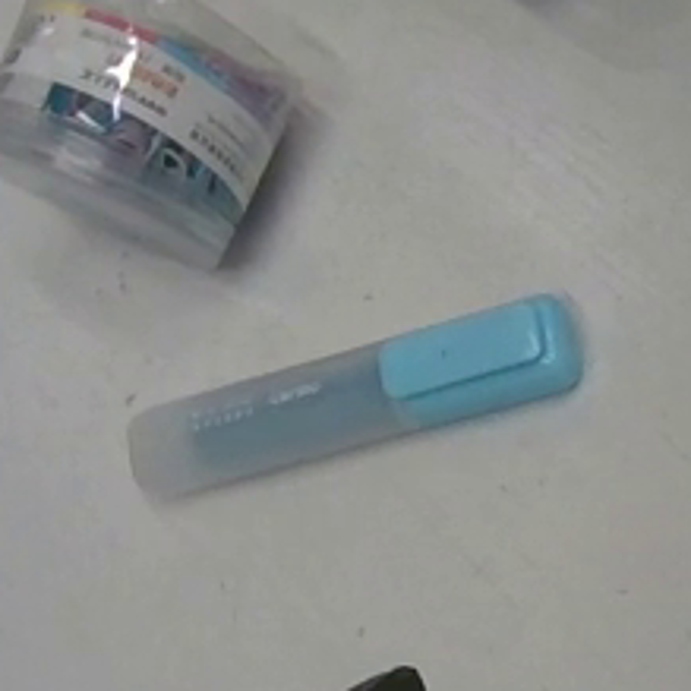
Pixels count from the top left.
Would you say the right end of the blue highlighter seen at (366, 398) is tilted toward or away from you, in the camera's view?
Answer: toward me
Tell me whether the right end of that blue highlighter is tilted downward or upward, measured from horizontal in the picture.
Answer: upward
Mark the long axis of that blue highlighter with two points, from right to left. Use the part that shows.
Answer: (580, 336) and (131, 467)
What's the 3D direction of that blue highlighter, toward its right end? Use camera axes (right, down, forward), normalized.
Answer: x=0.84, y=-0.29, z=-0.46
